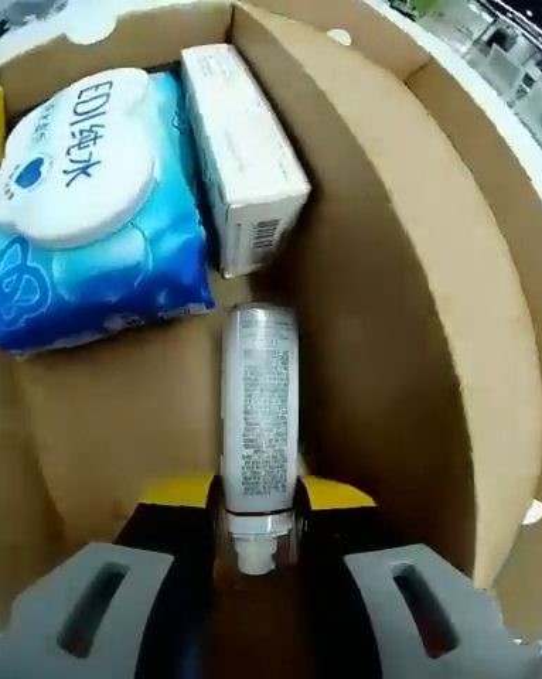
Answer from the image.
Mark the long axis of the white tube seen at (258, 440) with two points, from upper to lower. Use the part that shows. (261, 304) and (254, 573)
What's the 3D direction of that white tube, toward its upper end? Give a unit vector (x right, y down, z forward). (0.01, -0.99, 0.16)
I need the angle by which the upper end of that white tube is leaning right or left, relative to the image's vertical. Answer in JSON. {"direction": "right", "degrees": 1}
